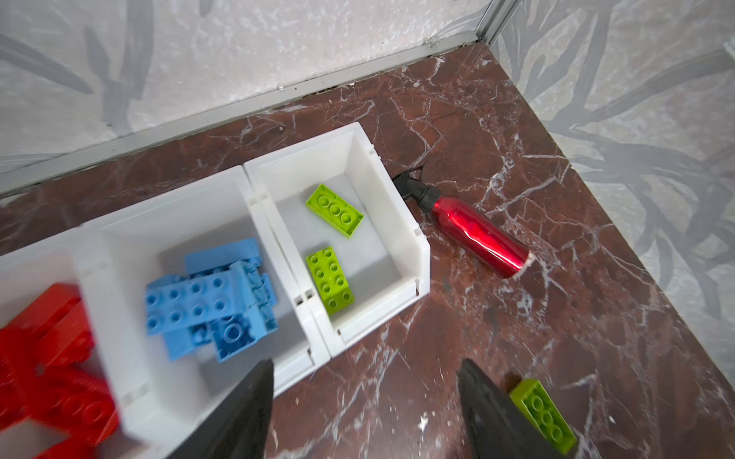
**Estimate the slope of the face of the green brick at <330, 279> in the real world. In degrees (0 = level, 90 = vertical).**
1 degree.

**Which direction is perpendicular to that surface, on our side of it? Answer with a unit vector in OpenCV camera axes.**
[0.21, -0.31, -0.93]

